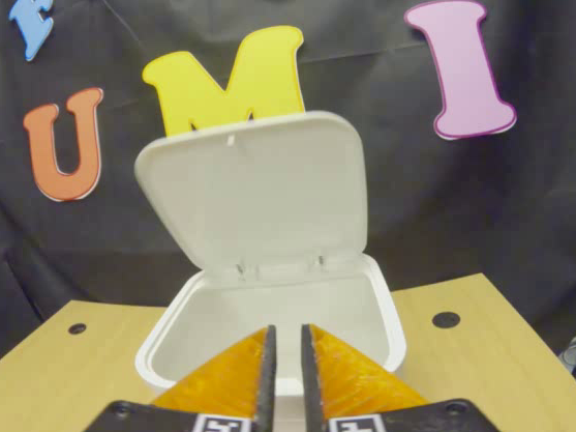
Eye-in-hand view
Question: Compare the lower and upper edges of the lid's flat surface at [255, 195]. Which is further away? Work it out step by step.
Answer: Normal (right, down, forward): x=0.00, y=0.62, z=-0.78
Result: the lower edge

